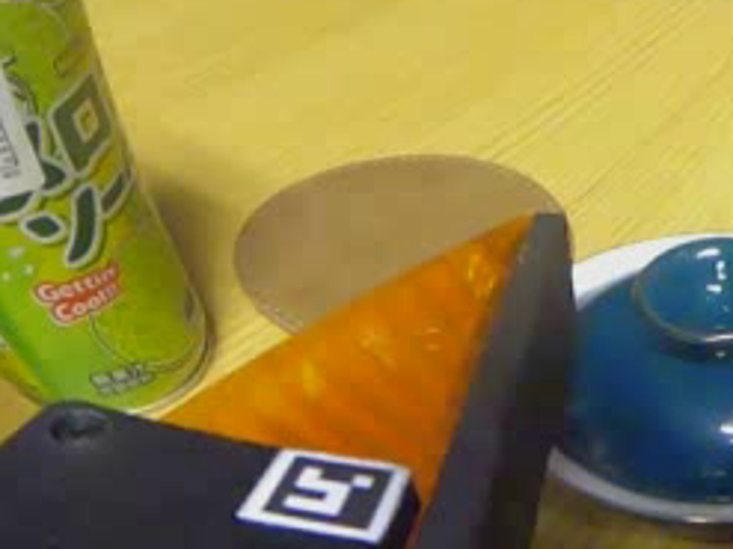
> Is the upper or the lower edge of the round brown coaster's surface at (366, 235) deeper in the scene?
The upper edge
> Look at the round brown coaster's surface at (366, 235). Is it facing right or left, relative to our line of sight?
Left
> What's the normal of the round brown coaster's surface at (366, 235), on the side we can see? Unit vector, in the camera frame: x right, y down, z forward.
[-0.23, -0.70, -0.68]
